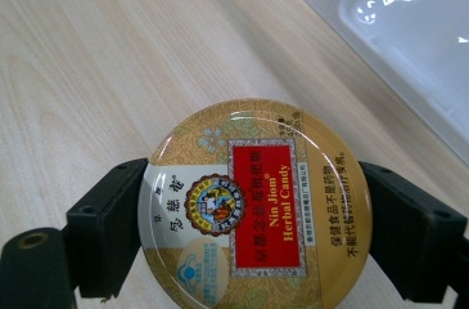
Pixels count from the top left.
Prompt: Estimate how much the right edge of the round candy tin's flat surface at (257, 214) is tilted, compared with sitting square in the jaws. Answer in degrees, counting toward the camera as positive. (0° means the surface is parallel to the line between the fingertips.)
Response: 3

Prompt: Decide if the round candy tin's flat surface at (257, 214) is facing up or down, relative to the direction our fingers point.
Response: up

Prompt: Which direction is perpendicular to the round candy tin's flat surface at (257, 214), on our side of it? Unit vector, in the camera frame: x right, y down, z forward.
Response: (0.01, -0.21, -0.98)

